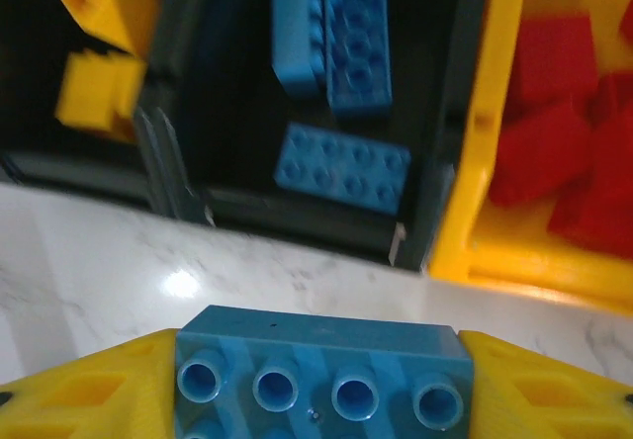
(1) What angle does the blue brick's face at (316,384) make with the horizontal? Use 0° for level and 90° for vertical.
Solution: 5 degrees
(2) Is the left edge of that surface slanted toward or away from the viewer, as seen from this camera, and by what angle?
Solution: away from the viewer by 6 degrees
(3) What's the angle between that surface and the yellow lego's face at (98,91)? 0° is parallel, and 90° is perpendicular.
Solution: 4 degrees
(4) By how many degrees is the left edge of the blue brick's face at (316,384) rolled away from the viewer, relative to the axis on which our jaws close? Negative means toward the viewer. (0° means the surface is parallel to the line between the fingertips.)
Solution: 5
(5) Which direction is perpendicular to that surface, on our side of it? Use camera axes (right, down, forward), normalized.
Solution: x=-0.09, y=-0.05, z=-0.99
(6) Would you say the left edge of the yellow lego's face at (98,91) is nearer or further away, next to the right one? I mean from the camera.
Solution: further away
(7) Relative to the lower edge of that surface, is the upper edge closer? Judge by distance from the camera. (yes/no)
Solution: no
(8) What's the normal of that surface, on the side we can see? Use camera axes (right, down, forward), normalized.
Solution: x=-0.16, y=-0.09, z=-0.98
